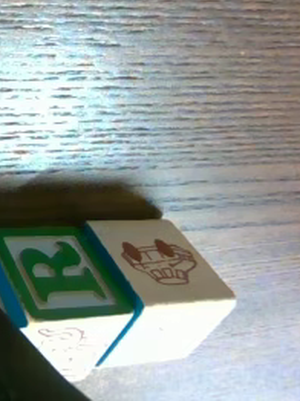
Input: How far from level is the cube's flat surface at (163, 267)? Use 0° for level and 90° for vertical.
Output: 88 degrees
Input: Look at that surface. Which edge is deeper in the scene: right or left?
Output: right
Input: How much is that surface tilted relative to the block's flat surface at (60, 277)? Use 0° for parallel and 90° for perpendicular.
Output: 2 degrees
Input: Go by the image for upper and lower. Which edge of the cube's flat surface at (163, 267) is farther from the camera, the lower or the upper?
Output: upper
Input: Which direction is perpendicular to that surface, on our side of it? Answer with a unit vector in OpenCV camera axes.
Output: x=0.47, y=-0.73, z=-0.50
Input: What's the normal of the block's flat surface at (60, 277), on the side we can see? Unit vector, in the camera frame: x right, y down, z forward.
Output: x=0.47, y=-0.71, z=-0.52
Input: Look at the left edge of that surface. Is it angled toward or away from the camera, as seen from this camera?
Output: toward
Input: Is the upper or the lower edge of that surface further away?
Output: upper
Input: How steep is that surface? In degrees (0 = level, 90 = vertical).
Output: 87 degrees
